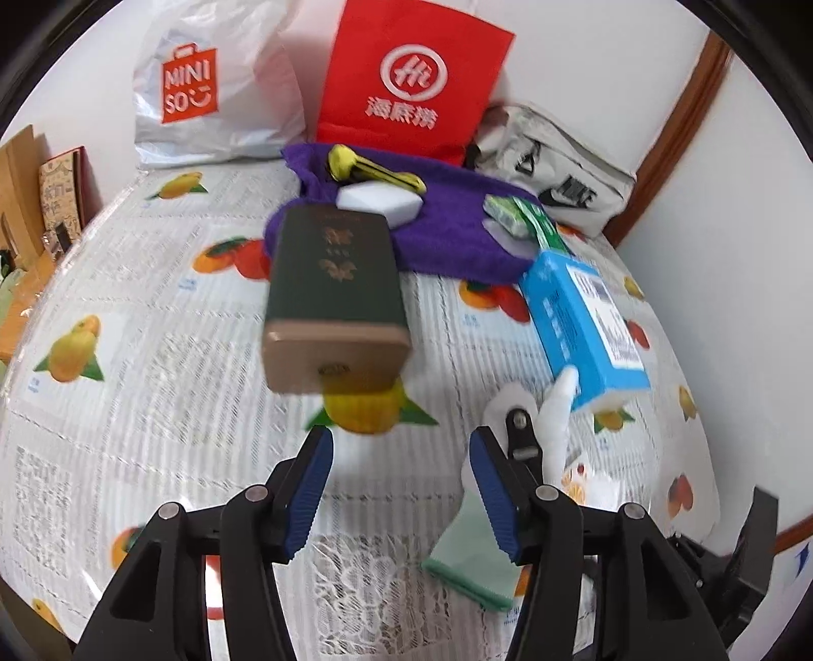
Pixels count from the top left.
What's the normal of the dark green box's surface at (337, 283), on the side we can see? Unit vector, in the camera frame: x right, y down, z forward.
[0.28, -0.58, -0.77]
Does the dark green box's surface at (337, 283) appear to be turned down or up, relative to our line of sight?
Up
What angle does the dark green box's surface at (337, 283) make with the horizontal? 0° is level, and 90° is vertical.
1°
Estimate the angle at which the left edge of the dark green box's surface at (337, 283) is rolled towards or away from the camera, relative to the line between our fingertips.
15° towards the camera
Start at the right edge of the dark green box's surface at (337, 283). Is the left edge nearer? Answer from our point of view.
Yes
